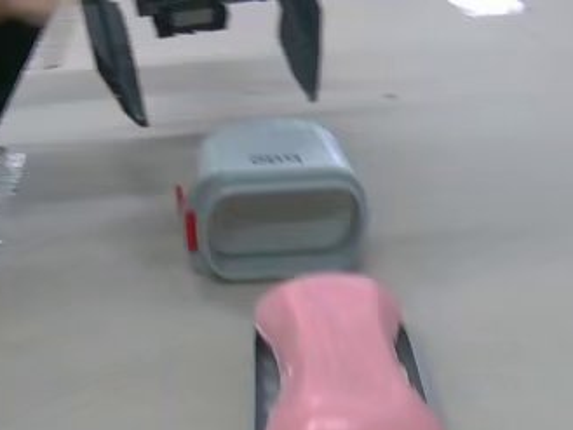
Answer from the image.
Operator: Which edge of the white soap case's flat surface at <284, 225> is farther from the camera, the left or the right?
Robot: right
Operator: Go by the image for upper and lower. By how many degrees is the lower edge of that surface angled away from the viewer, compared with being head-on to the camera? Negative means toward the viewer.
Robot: 16
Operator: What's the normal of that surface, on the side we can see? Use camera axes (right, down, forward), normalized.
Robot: [0.17, 0.26, -0.95]
